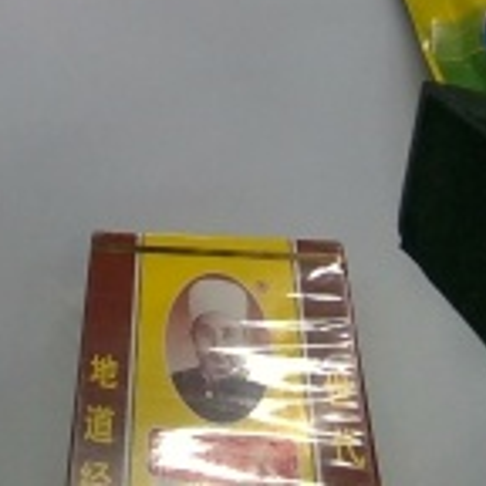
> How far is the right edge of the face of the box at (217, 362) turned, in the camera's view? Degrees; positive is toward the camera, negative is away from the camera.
-5
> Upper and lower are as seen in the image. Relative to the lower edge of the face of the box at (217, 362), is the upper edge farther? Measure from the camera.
yes
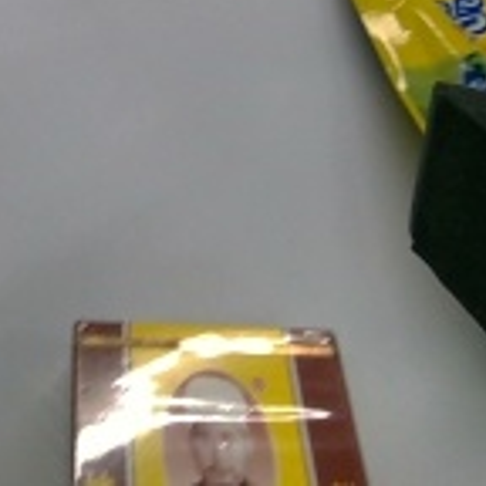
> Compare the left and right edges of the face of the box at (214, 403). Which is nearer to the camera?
the left edge
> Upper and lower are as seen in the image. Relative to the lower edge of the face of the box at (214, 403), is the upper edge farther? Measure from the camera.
yes
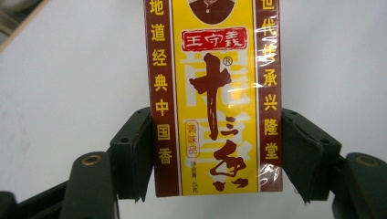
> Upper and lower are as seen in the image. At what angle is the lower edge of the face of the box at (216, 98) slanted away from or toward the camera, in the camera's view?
3° away from the camera
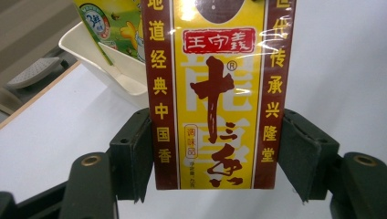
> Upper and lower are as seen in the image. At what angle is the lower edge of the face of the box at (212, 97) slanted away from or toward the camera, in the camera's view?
9° away from the camera
